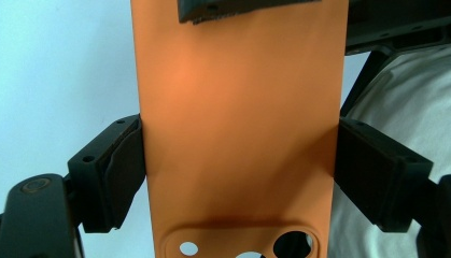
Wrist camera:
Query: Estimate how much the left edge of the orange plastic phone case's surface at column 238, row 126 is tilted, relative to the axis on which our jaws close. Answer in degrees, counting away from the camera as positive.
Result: -1
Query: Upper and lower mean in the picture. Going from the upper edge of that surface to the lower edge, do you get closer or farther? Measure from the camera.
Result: farther
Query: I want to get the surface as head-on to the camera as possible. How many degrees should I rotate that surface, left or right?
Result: turn it 5 deg left
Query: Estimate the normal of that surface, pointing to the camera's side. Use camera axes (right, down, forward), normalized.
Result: x=0.03, y=0.20, z=-0.98
